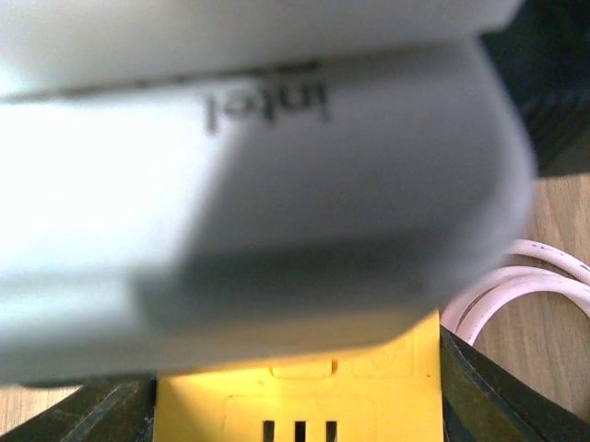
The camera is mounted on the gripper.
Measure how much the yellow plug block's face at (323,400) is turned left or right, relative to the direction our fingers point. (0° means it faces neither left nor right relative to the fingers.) 3° right
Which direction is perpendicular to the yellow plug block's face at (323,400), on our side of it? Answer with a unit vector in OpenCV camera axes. [0.03, -0.13, -0.99]
